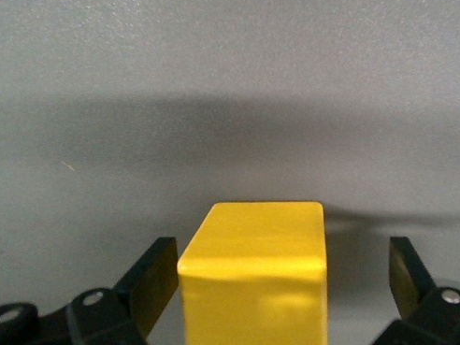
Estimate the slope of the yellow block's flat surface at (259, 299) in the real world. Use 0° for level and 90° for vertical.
2 degrees.

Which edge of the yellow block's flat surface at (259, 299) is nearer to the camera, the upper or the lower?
The upper edge.

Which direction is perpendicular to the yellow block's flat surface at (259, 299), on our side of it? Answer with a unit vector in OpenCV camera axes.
[-0.17, 0.28, -0.95]

